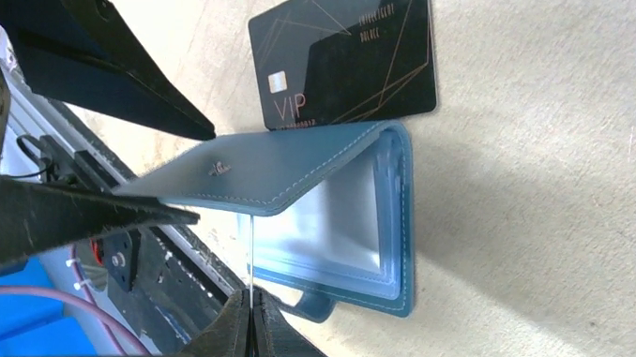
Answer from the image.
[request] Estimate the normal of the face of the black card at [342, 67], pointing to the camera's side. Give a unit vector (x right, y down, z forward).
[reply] (-0.61, 0.17, -0.77)
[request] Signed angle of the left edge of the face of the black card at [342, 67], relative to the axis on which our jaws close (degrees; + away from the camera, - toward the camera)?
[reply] 46
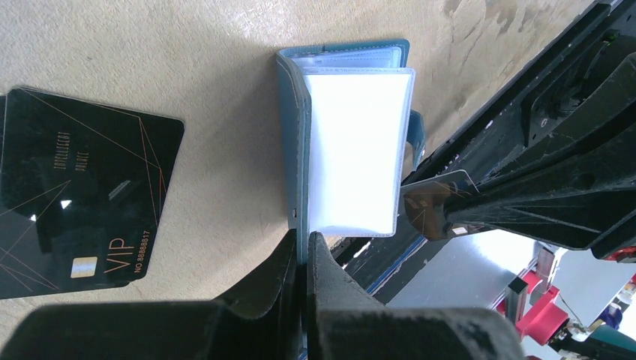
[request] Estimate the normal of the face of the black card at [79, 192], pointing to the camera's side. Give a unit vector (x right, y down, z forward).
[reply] (0.55, 0.48, -0.68)
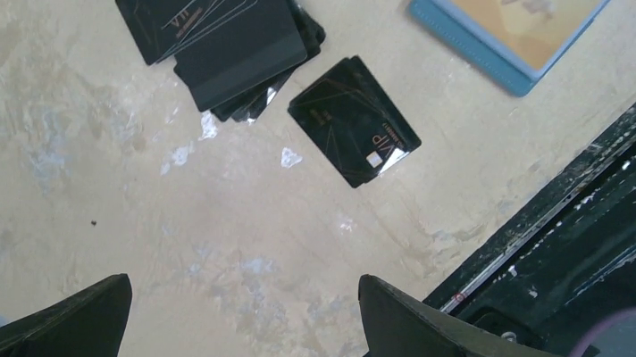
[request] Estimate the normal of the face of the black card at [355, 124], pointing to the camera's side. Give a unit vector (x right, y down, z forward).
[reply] (0.02, 0.36, -0.93)
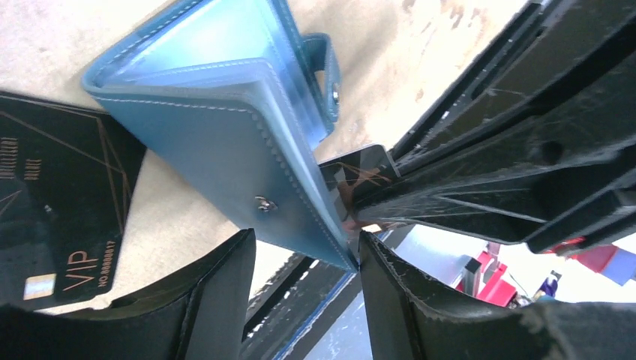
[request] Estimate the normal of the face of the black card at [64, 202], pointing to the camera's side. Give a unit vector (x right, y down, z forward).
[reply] (0.66, 0.45, -0.60)
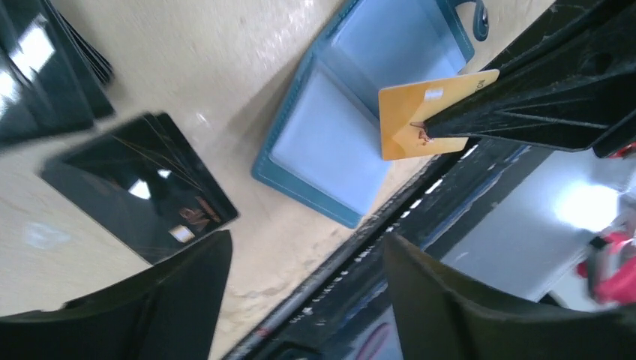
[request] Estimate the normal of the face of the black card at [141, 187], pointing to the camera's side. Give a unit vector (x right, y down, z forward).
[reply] (0.45, 0.51, -0.73)
